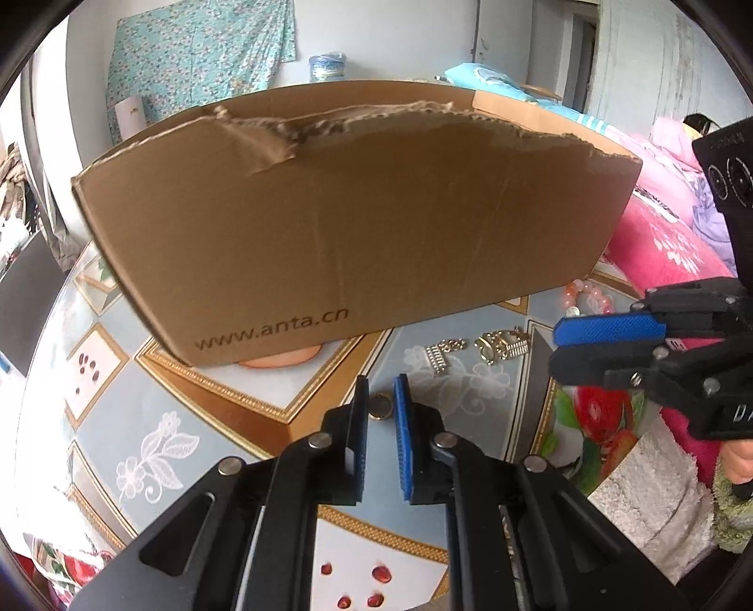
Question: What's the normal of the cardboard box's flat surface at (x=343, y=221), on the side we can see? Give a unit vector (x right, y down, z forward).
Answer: x=0.31, y=0.72, z=-0.62

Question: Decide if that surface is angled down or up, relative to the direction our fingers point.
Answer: Down

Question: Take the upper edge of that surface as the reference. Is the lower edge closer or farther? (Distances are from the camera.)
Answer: Farther

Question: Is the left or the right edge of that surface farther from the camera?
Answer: Right

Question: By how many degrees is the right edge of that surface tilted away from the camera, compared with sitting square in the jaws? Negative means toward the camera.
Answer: 18

